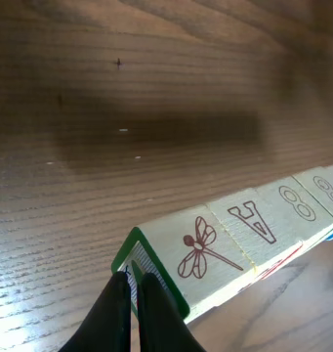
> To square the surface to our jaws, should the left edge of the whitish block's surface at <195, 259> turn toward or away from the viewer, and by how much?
turn it away from the viewer by 17°
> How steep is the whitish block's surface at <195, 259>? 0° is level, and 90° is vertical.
46°
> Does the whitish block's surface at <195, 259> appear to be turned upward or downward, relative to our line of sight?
up
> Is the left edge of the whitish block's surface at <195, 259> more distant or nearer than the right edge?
nearer
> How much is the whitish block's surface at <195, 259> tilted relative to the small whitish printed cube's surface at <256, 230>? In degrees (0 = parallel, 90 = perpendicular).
1°
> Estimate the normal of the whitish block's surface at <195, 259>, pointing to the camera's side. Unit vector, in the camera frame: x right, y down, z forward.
(0.37, -0.64, -0.68)
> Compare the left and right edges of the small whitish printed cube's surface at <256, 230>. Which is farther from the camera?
right
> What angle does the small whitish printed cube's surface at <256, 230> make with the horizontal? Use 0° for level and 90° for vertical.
46°
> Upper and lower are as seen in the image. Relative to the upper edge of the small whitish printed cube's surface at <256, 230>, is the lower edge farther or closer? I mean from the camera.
closer
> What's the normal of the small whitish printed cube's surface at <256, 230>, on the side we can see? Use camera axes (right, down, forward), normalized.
(0.38, -0.63, -0.67)
